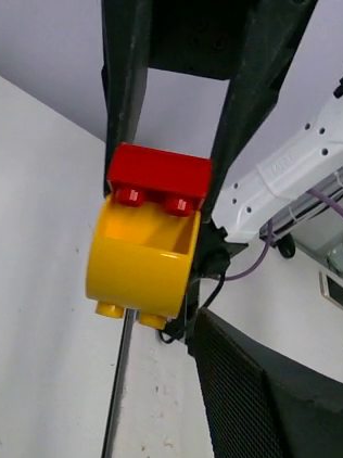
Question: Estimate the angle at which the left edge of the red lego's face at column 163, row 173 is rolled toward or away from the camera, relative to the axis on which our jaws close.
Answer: 1° away

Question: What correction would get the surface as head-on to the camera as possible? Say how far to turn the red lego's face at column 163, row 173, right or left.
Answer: turn it 6° left

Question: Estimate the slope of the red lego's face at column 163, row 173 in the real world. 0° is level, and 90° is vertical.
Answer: 35°

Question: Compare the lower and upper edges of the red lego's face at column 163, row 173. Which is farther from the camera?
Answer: upper

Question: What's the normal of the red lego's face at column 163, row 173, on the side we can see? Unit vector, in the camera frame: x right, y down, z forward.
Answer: [0.11, -0.50, -0.86]

